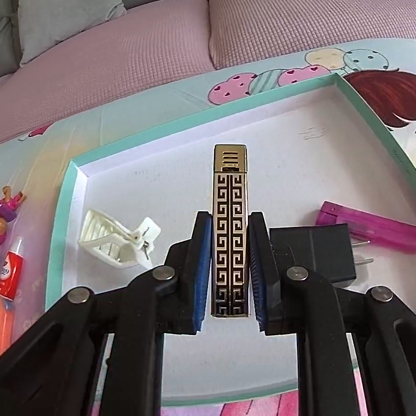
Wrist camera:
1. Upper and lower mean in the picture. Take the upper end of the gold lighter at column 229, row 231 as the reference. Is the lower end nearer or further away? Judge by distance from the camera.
nearer
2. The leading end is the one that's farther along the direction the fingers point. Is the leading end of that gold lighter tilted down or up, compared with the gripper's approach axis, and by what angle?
42 deg up
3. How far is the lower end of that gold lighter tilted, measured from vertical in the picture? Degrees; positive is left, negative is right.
0
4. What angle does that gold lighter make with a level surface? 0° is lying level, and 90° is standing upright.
7 deg
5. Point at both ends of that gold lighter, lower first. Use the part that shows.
column 229, row 317 and column 229, row 144
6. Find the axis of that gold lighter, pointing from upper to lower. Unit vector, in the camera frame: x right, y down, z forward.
[-0.04, 0.93, -0.36]
